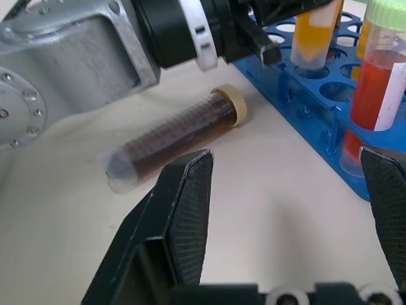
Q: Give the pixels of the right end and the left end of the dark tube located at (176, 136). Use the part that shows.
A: (244, 98) and (104, 178)
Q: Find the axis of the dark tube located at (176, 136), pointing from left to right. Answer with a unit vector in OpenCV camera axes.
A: x=0.76, y=-0.49, z=0.42
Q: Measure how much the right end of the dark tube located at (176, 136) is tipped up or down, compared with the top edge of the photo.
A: 30 degrees up
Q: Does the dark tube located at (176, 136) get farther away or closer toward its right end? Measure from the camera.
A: Farther away
